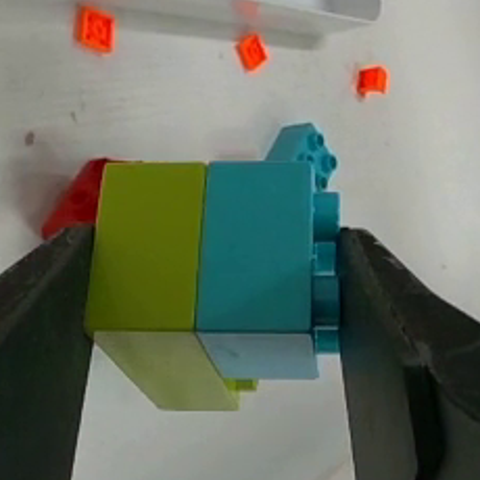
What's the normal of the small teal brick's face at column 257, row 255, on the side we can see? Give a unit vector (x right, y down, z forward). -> [-0.11, -0.42, -0.90]
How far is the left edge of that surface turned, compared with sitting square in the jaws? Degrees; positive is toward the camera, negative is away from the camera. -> -4
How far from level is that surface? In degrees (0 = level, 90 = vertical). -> 60°
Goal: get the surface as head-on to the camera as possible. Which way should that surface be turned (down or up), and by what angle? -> turn it 24° down
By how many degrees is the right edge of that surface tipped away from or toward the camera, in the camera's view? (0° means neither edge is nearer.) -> 6° toward
